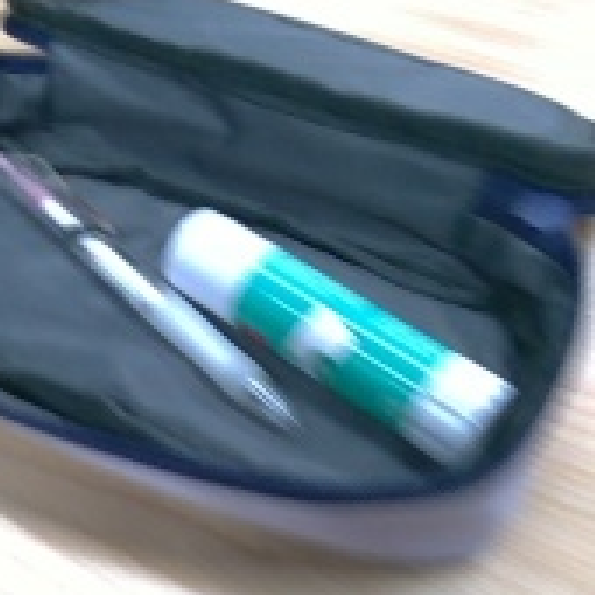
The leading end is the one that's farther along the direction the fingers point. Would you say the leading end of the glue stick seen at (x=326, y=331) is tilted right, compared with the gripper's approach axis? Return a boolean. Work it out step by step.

Ends: left (x=171, y=237); right (x=489, y=430)
Axis, right to left (right, down, forward): (-0.79, -0.48, 0.38)
Fingers: (-0.13, -0.19, 0.97)
Result: false

